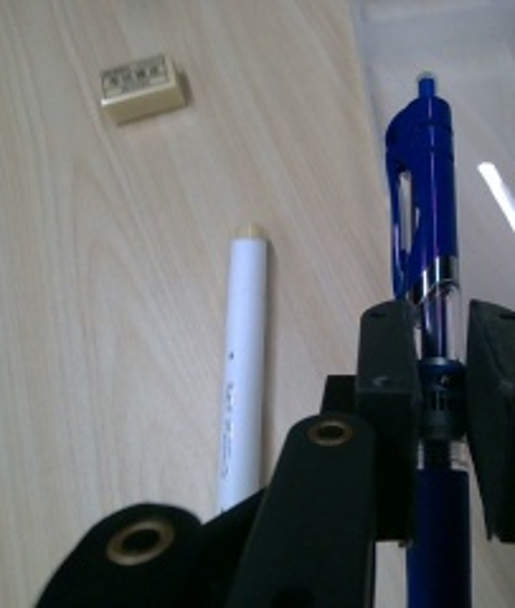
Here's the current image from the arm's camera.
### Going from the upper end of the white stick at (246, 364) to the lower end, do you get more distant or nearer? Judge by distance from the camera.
Nearer.

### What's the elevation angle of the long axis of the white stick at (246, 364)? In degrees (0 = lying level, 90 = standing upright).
0°.

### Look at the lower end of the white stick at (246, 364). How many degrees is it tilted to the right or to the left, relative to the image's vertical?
Left by 2°.

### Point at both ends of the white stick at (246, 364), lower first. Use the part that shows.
(240, 509) and (252, 226)

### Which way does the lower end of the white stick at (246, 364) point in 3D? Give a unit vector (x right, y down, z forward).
(-0.03, 0.90, -0.44)

